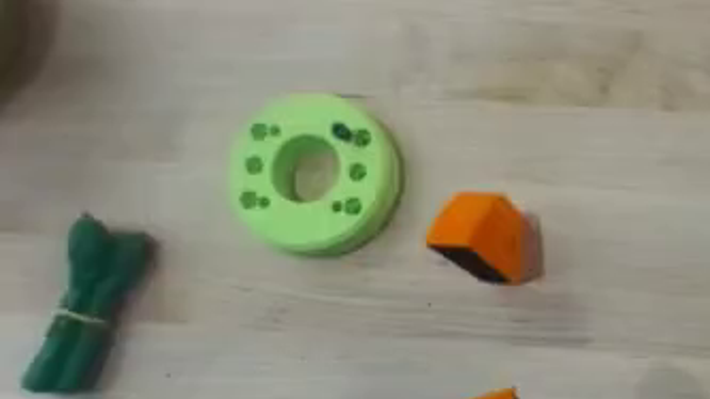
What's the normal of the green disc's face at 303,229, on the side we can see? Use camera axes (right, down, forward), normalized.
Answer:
(-0.42, -0.30, -0.86)
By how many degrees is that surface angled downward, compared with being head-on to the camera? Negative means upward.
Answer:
-17
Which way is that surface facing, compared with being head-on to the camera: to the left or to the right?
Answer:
Left
